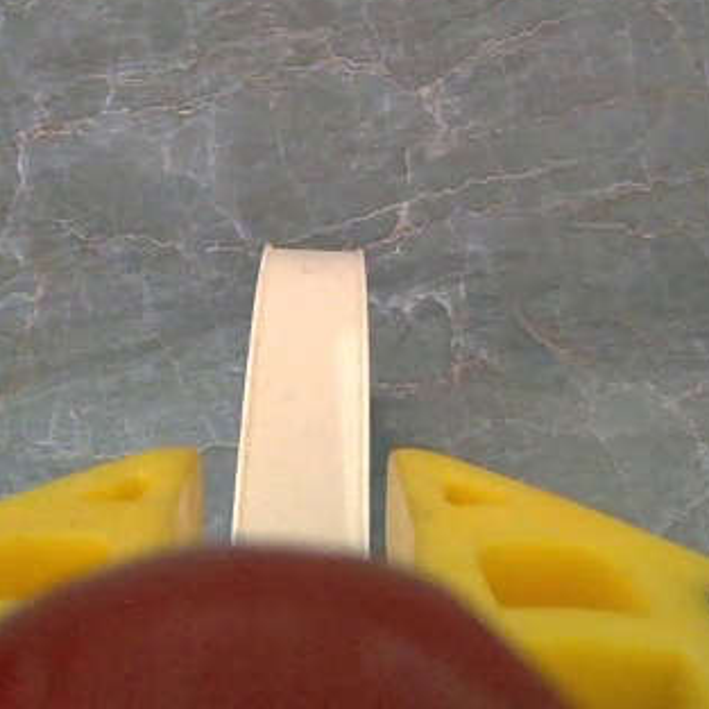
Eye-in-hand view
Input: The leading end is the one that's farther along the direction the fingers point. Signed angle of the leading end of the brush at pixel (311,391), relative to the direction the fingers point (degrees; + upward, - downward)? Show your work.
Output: Ends: upper (321,247); lower (300,546)
Axis, lower to upper (right, down, forward): x=0.05, y=-0.93, z=0.37
Fingers: x=-0.05, y=-0.62, z=0.78
Result: 30
